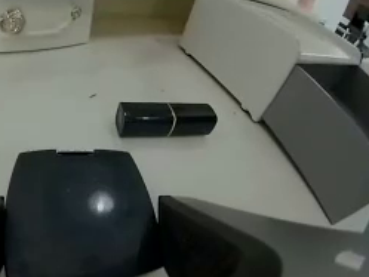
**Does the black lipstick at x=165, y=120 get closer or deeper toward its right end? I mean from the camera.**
deeper

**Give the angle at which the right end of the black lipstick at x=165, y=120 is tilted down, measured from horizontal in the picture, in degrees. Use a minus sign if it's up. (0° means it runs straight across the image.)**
1

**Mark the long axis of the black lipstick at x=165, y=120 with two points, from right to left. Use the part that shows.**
x=217, y=121 and x=116, y=118

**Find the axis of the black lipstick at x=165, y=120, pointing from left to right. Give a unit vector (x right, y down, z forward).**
x=0.86, y=-0.01, z=0.52

